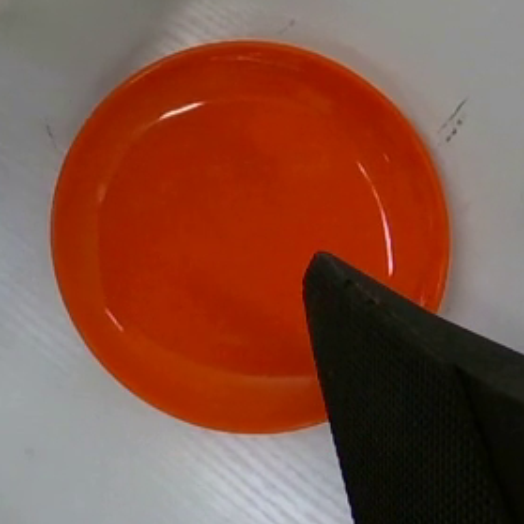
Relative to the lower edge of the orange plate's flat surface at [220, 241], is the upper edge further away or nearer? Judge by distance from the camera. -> Nearer.
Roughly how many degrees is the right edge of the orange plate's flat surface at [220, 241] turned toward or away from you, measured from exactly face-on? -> 6° toward.
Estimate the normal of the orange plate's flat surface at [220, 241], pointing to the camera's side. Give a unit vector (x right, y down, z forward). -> [-0.06, 0.17, -0.98]
